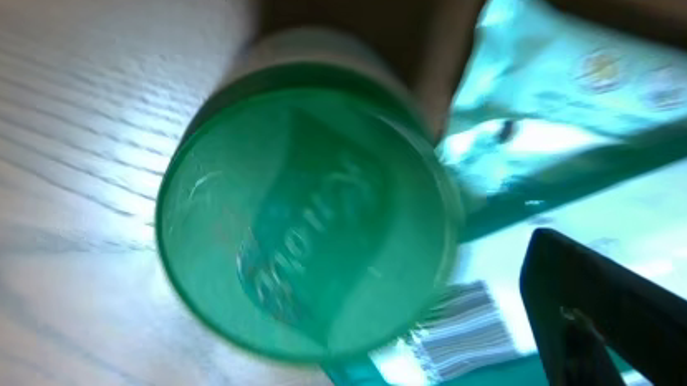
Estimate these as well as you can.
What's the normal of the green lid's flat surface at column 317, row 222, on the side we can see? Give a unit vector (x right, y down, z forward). [0.06, 0.34, -0.94]
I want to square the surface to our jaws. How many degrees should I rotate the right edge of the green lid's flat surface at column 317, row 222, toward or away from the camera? Turn it 6 degrees away from the camera.
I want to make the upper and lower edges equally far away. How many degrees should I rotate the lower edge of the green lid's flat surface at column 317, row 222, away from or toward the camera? Turn it 23 degrees toward the camera.
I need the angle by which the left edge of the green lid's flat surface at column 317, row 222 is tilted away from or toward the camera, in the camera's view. 1 degree toward.
